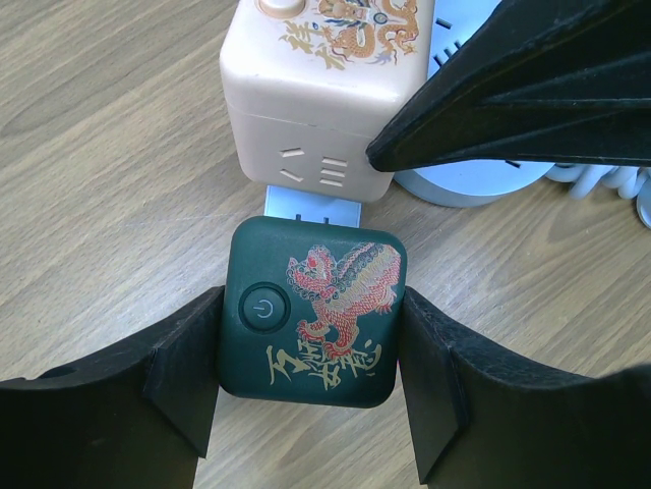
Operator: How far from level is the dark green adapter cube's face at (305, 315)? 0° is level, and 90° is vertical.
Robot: 1 degree
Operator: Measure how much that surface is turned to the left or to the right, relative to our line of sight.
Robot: right by 2 degrees
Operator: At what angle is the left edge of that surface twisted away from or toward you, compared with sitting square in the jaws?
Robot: toward by 5 degrees
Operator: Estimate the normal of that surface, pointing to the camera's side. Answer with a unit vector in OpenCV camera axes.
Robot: [0.08, -0.07, -0.99]
